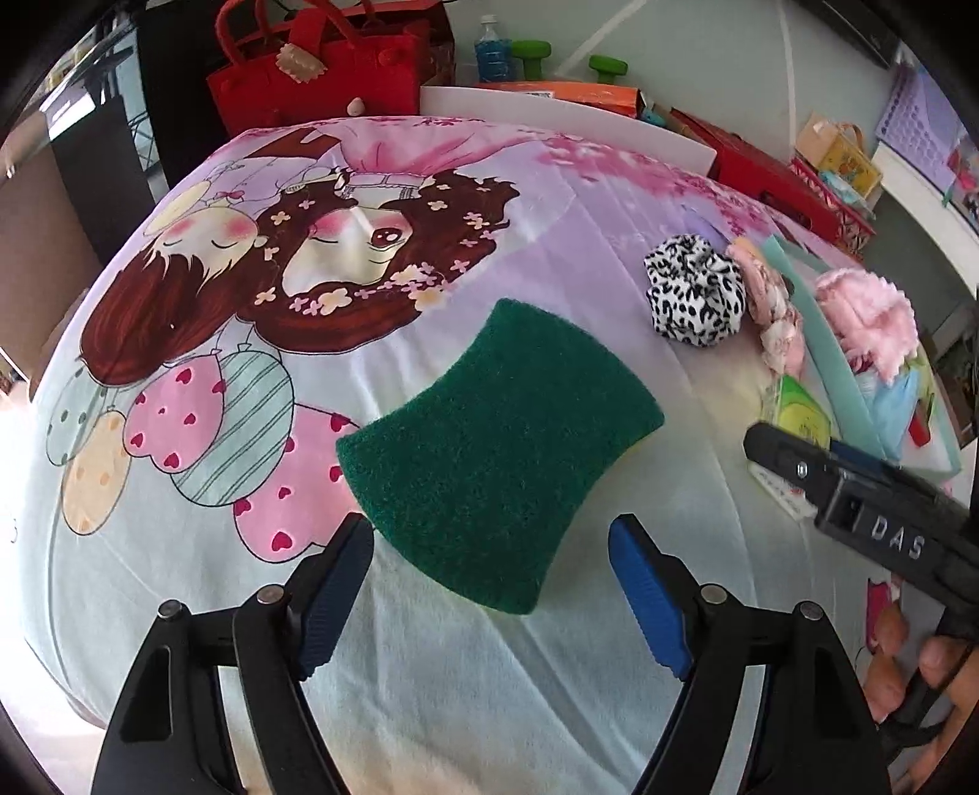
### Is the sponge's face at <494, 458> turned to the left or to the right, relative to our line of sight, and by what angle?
7° right

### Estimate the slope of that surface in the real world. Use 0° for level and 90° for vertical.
4°

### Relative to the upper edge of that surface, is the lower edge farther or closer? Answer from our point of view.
closer

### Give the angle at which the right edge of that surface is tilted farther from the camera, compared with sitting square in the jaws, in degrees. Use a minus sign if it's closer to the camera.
5

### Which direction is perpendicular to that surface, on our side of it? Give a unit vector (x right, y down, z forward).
(0.10, -0.47, -0.88)

